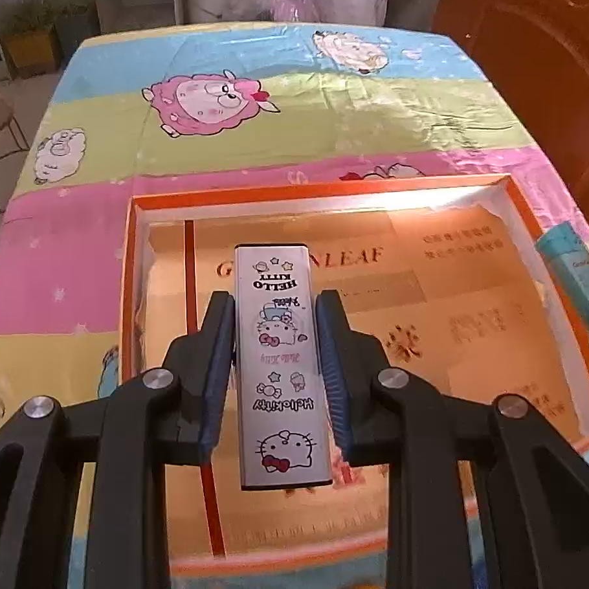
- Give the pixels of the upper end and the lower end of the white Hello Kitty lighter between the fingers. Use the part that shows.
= (266, 242) and (289, 490)
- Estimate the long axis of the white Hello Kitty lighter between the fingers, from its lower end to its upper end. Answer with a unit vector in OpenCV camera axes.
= [-0.11, -0.92, 0.37]
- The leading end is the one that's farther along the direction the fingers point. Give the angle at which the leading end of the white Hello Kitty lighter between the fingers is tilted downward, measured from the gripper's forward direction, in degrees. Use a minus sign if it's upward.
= -39
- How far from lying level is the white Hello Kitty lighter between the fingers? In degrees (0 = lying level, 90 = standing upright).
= 5°
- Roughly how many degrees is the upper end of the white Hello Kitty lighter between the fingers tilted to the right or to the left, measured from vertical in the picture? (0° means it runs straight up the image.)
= To the left by 5°
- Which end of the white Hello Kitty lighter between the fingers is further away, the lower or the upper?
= The upper end
